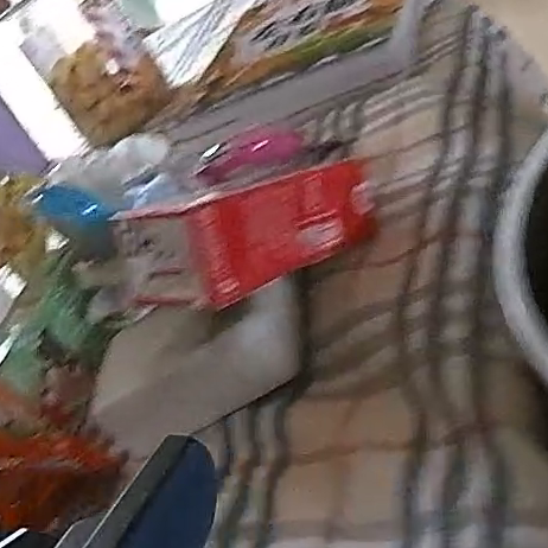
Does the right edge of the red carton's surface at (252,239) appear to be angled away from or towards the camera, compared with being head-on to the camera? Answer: away from the camera
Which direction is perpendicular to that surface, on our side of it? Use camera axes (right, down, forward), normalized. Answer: (0.72, -0.01, -0.70)
